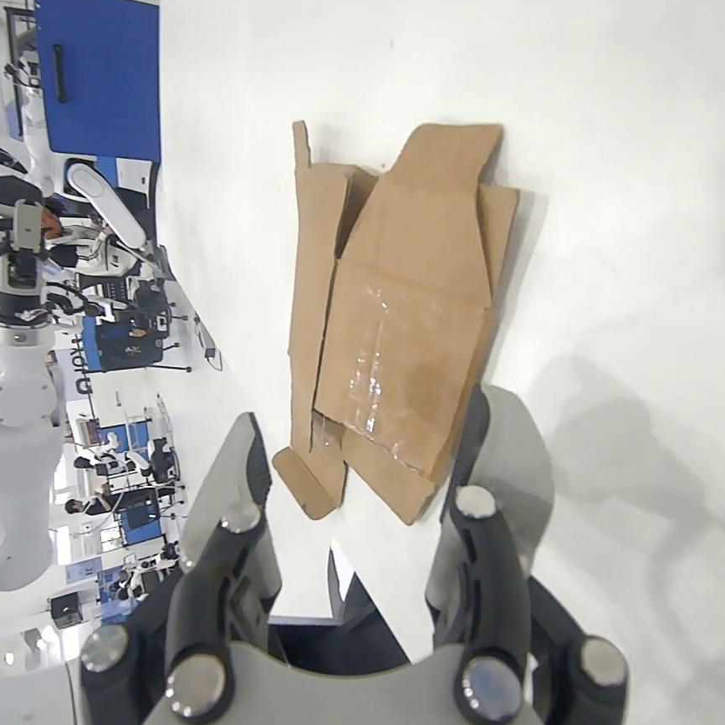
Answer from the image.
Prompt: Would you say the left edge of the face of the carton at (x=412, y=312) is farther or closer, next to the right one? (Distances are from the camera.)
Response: Farther

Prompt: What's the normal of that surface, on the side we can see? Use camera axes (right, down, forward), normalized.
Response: (-0.76, 0.09, -0.65)

